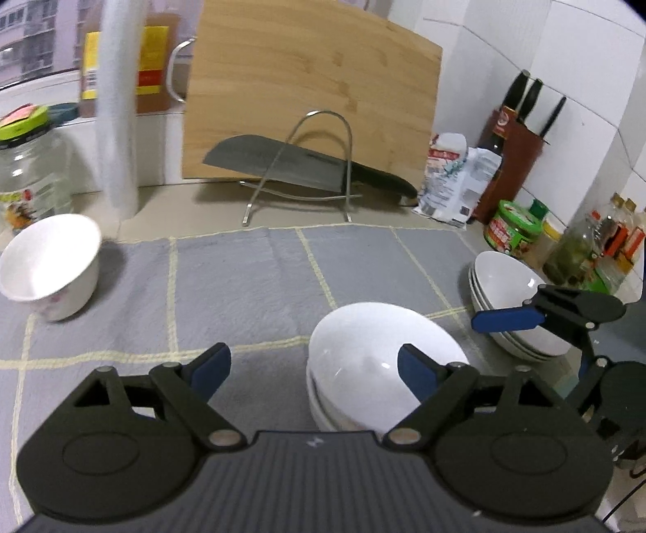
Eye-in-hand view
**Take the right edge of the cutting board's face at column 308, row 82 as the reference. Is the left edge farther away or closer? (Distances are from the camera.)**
closer

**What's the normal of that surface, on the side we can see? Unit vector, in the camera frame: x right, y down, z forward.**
x=0.44, y=0.39, z=-0.81

